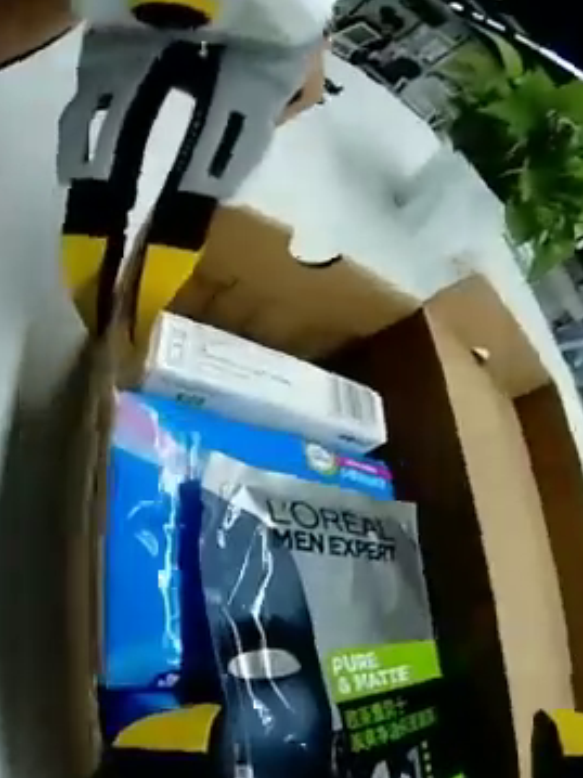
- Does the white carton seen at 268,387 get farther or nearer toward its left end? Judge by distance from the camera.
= nearer
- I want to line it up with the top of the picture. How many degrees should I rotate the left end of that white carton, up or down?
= turn it 17° down
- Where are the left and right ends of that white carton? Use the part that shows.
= 146,352 and 389,427
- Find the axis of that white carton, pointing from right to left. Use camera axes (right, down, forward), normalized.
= (-0.80, -0.27, -0.53)
